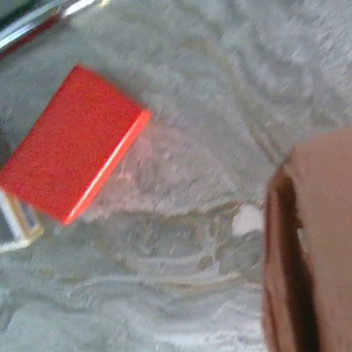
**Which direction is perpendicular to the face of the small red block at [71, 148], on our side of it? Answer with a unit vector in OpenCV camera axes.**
[-0.04, 0.14, -0.99]

